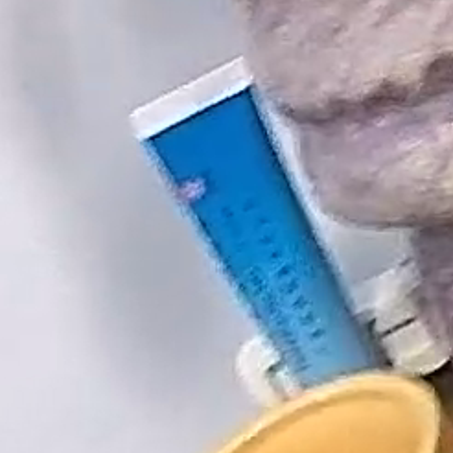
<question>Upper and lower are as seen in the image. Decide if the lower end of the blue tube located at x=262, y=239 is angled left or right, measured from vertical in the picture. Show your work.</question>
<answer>Ends: lower x=350, y=394; upper x=181, y=81
Result: Right.</answer>
